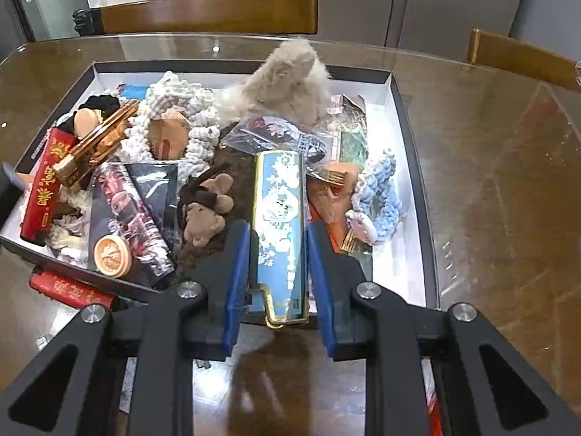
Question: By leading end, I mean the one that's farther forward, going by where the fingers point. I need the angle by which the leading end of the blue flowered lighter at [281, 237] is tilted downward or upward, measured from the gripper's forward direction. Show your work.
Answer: Ends: upper [278, 149]; lower [285, 325]
Axis, lower to upper (right, down, forward): (-0.05, -0.91, 0.42)
Fingers: (-0.04, -0.47, 0.88)
Result: 37 degrees upward.

